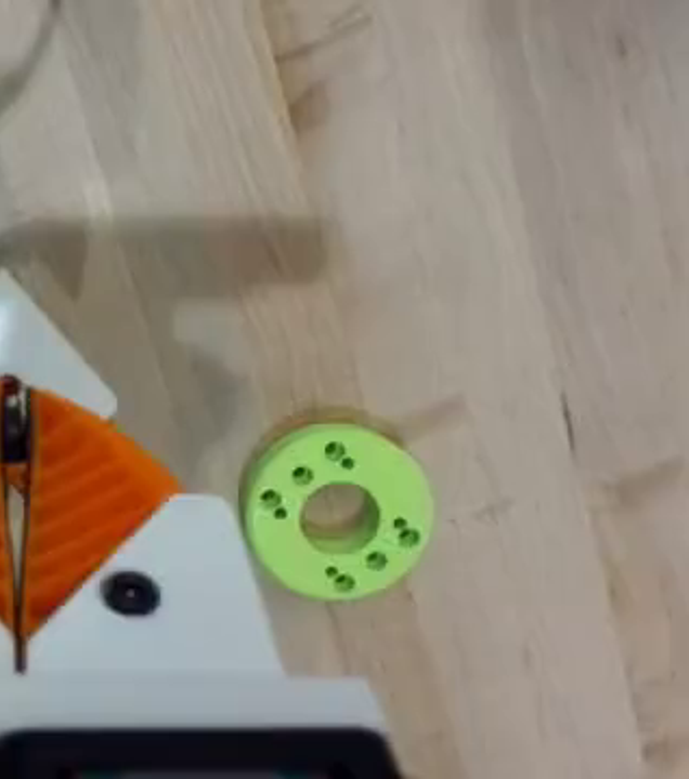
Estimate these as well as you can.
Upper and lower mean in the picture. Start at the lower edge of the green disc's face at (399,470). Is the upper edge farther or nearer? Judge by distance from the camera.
Nearer

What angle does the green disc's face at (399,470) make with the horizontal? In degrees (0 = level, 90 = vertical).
3°

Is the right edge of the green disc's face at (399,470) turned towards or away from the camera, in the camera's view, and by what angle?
19° away from the camera

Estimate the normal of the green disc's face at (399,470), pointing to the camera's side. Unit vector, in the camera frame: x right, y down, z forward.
x=0.26, y=0.21, z=-0.94

